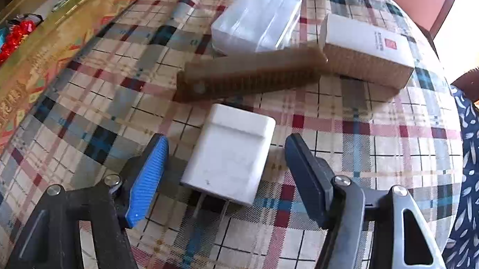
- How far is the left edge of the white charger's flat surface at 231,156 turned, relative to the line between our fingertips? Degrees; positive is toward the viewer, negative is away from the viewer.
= -3
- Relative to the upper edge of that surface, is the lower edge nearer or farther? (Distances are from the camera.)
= nearer
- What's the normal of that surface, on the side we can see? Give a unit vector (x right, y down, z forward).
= (0.01, -0.35, -0.94)
